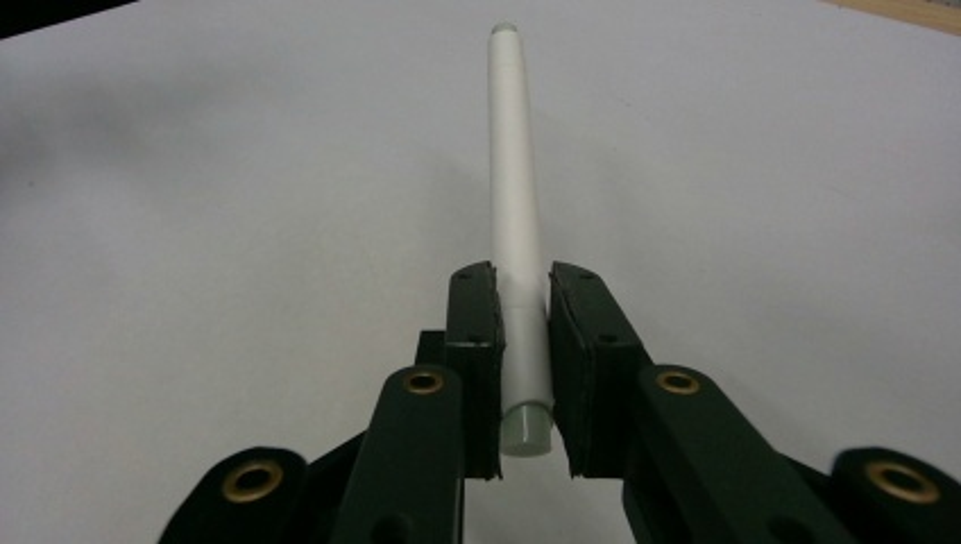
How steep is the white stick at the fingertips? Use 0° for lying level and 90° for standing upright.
7°

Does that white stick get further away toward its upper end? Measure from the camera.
yep

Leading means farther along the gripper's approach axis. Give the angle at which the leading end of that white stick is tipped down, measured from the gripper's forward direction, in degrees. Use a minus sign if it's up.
-40

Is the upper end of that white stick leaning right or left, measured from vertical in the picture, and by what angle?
left by 3°

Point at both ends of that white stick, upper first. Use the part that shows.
504,23 and 530,456

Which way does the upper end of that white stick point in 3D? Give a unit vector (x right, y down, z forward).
(-0.01, -0.84, 0.54)

